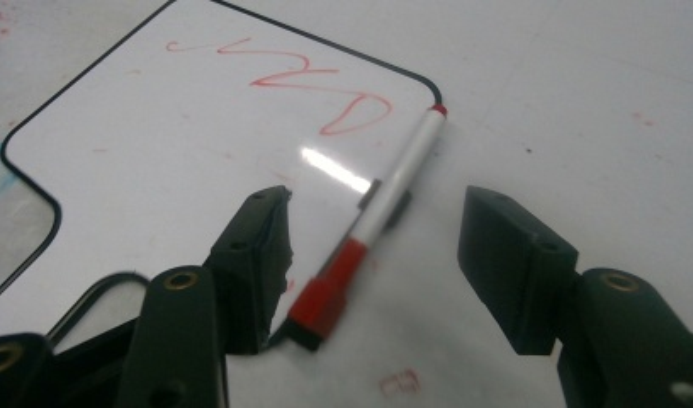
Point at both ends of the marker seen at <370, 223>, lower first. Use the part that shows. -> <296, 341> and <444, 106>
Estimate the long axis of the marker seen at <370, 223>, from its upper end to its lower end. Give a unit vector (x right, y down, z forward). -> [-0.52, 0.77, -0.38]
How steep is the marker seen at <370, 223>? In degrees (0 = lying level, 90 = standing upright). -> 2°
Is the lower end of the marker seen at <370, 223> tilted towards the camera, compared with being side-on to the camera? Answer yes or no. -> yes
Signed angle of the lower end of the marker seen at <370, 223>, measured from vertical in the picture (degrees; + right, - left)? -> -32
